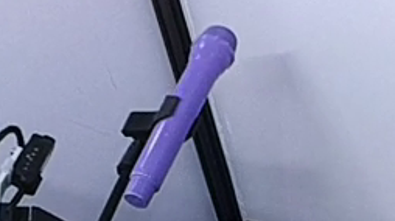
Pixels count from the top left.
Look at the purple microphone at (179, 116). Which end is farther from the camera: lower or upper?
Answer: Upper.
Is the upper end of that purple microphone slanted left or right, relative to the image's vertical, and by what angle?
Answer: 28 degrees right.
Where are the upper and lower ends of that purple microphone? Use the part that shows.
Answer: (229, 29) and (134, 206)
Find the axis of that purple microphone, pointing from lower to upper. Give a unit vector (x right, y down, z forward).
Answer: [0.39, -0.76, 0.52]
